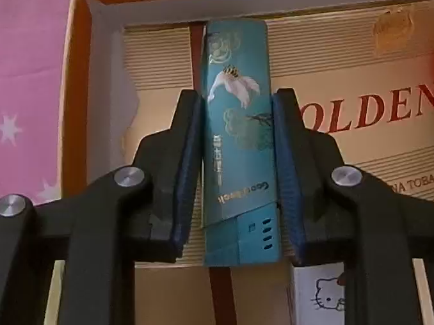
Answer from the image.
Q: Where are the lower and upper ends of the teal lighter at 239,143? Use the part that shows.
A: 245,265 and 233,19
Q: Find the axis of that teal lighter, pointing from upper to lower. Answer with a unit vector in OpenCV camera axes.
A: x=0.02, y=0.97, z=-0.24
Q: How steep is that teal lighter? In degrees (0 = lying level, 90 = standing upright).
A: 4°
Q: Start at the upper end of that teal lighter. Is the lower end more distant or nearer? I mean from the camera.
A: nearer
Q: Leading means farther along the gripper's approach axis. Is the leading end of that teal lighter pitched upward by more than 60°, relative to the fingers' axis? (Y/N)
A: N
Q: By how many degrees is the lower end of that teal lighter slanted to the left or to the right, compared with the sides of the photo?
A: 3° right
